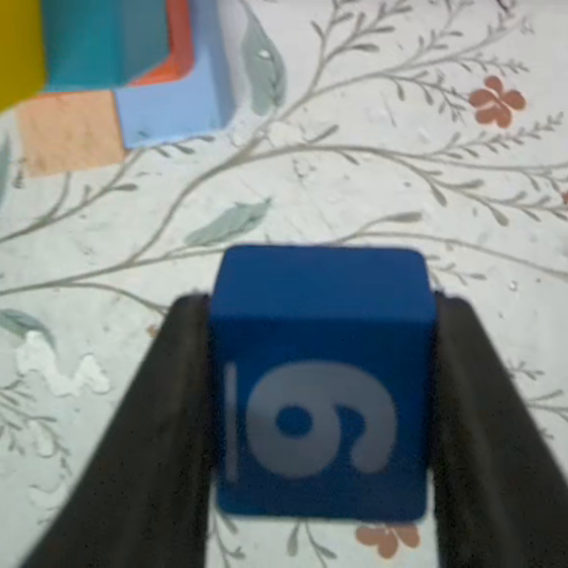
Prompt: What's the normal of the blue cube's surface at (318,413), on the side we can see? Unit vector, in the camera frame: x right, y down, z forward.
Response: [-0.07, 0.50, -0.86]

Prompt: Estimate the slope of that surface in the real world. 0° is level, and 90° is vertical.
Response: 5 deg

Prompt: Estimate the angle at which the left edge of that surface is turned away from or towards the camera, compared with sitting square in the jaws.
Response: 2 deg away

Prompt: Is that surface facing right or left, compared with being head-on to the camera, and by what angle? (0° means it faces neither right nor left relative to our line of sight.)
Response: 2 deg left

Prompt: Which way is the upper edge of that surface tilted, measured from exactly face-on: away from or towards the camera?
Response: towards

